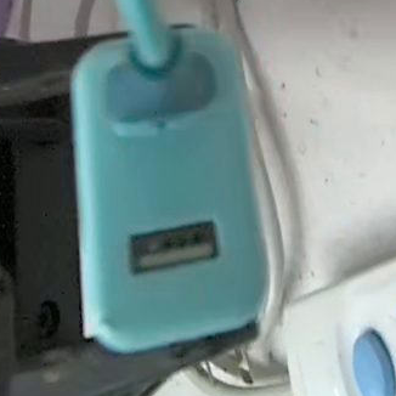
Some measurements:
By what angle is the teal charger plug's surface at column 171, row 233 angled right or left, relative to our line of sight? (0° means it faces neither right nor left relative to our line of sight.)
2 deg right
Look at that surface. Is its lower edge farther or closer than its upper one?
farther
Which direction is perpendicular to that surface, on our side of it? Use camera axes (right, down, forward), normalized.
[0.06, 0.11, -0.99]
